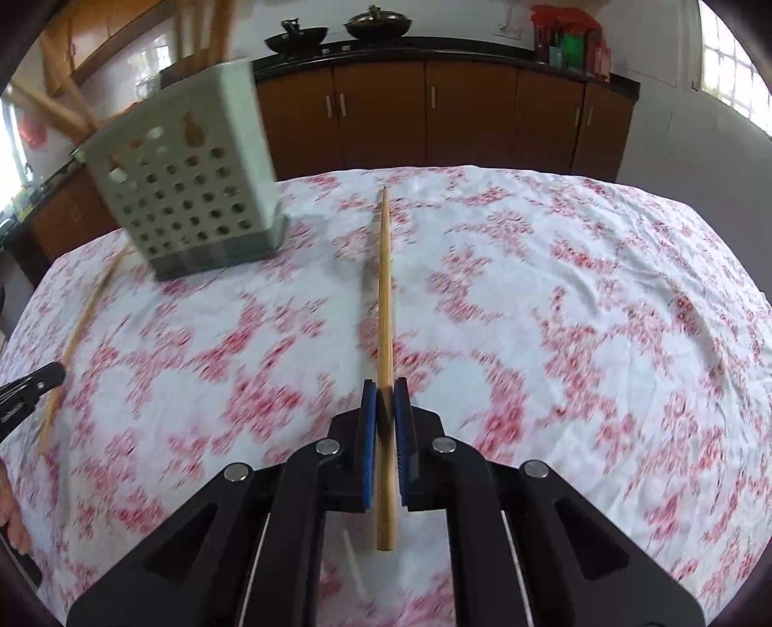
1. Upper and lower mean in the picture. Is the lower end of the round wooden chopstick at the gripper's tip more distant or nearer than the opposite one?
Nearer.
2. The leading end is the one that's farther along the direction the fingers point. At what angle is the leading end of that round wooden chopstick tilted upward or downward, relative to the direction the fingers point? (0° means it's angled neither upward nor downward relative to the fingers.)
Upward by 34°.
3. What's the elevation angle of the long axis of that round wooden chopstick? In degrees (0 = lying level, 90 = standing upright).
1°.
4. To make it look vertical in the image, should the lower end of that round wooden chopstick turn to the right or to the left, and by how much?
0°.
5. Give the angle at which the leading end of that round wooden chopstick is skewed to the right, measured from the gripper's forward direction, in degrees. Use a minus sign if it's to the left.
0
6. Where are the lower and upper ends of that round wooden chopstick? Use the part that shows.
(386, 550) and (384, 186)
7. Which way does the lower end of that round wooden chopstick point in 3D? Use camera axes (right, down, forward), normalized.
x=0.01, y=0.76, z=-0.65
